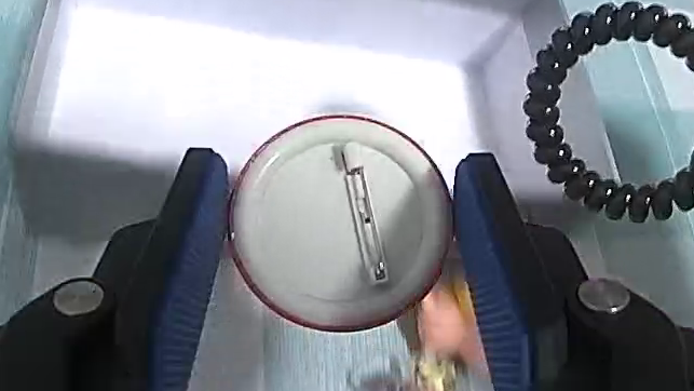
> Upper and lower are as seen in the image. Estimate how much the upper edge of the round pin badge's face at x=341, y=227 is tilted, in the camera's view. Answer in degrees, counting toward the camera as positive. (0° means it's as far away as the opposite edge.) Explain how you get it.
Normal (right, down, forward): x=0.00, y=-0.26, z=-0.97
Result: -12
